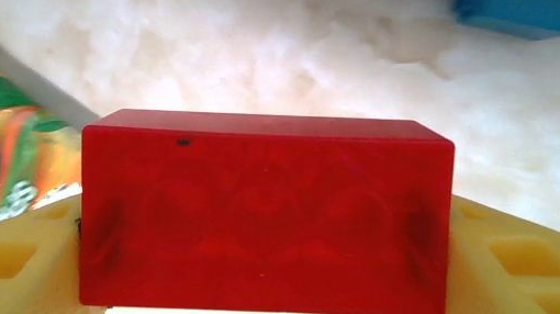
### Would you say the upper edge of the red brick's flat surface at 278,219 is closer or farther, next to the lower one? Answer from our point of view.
closer

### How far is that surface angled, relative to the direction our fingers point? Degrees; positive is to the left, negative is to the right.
2

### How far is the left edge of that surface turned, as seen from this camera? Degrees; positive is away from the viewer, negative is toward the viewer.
-1

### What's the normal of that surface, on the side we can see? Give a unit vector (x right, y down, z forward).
x=0.02, y=0.23, z=-0.97

